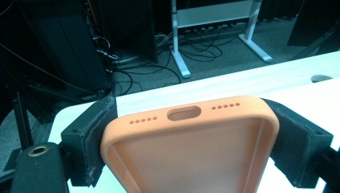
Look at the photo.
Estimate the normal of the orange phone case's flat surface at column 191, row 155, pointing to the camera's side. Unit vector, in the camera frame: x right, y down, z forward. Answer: [0.05, 0.59, -0.80]
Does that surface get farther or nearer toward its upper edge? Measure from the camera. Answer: nearer
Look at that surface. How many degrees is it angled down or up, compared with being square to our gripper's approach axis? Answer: 19 degrees down
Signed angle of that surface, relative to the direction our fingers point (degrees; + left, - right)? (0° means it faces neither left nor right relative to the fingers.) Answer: -3
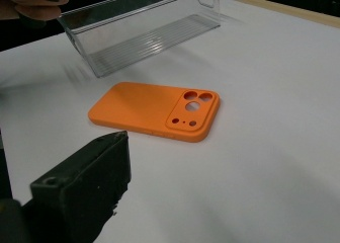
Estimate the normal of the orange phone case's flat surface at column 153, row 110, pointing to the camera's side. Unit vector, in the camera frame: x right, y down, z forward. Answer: [-0.26, -0.69, -0.67]
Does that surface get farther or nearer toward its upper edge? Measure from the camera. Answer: farther
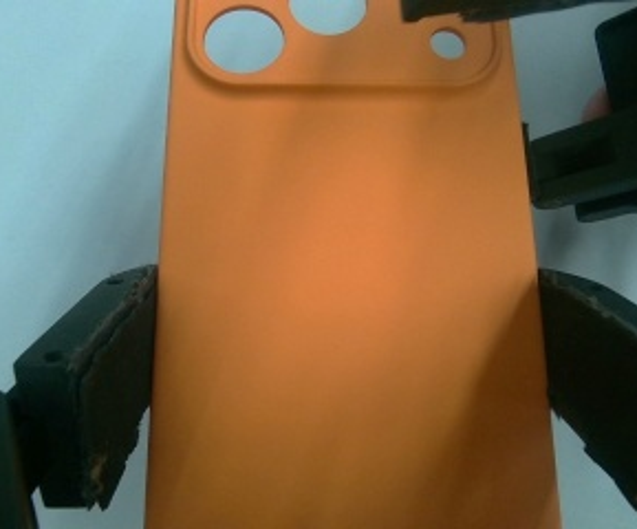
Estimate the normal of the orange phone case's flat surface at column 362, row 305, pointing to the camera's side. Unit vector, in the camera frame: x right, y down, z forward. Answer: [0.06, -0.15, -0.99]
